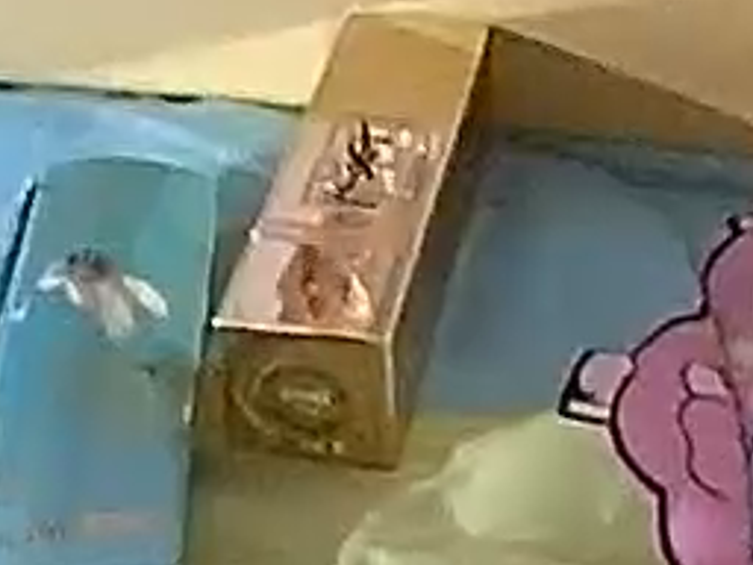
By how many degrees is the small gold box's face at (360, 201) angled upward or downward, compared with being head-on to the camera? 52 degrees upward.
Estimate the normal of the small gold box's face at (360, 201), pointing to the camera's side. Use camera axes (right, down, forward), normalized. [-0.02, -0.76, -0.65]
